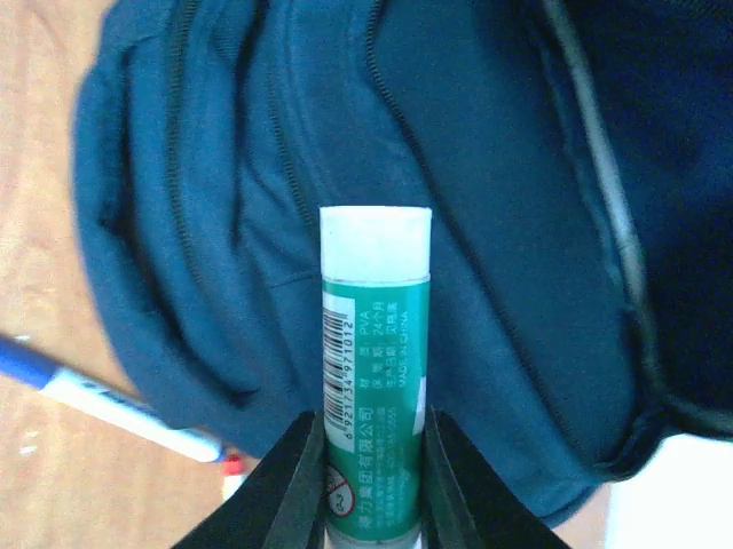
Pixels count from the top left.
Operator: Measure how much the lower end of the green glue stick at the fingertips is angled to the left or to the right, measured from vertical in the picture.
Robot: 0°
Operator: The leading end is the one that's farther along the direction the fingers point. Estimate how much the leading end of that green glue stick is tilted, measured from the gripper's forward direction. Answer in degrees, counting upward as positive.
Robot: 73
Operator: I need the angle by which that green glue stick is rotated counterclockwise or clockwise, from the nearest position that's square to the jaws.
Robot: CCW by 1°
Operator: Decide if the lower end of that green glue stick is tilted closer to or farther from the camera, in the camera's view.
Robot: farther
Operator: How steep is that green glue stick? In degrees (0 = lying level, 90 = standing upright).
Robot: 1°
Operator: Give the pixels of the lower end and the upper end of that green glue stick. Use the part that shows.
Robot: (376, 548) and (375, 207)
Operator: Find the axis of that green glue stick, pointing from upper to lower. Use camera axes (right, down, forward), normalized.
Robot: (0.01, 0.99, 0.15)
